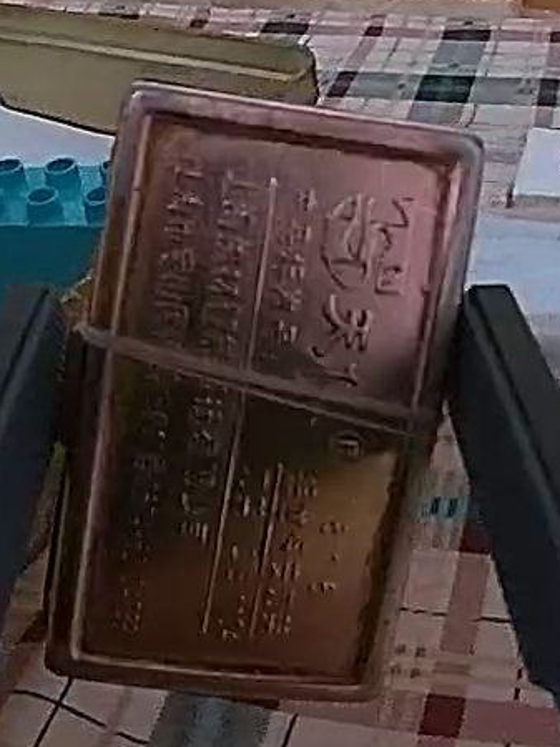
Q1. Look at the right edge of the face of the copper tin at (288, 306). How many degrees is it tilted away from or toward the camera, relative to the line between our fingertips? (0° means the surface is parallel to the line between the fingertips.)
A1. Away by 3 degrees.

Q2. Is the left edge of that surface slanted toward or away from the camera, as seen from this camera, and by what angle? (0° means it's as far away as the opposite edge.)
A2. Toward by 5 degrees.

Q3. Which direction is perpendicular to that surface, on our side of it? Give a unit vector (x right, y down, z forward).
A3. [0.08, 0.18, -0.98]

